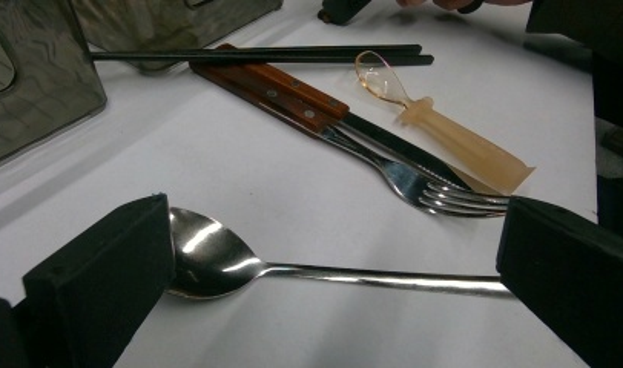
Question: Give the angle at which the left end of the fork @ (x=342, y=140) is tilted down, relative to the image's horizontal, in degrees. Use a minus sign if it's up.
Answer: -31

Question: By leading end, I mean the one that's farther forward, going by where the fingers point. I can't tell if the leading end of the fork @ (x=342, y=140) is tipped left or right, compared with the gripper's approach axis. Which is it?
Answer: left

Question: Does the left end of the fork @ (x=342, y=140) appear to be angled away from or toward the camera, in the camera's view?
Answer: away

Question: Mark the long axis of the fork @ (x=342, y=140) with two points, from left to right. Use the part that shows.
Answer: (x=196, y=53) and (x=493, y=230)

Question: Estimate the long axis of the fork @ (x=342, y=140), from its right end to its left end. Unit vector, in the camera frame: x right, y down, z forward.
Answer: [-0.82, -0.53, 0.21]

